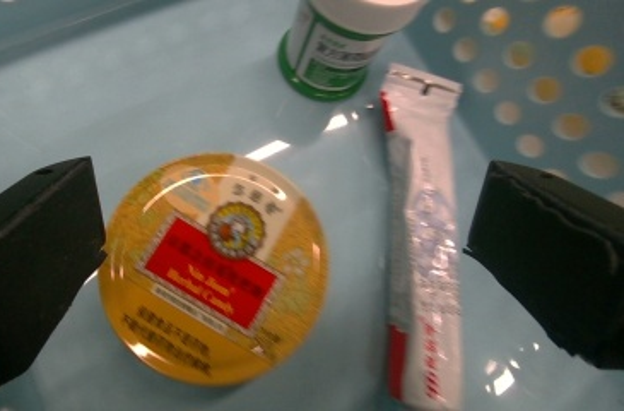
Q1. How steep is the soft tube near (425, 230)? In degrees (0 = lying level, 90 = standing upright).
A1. 4°

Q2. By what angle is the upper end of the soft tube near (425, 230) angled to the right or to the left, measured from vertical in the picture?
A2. 1° to the left

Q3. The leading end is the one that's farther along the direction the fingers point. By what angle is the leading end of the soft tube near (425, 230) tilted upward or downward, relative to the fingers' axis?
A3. 54° upward

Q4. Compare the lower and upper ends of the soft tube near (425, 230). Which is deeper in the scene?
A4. the upper end

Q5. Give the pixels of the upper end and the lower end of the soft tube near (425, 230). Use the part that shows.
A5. (422, 60) and (427, 409)

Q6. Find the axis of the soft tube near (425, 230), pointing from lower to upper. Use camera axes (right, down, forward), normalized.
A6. [0.08, -0.94, 0.34]

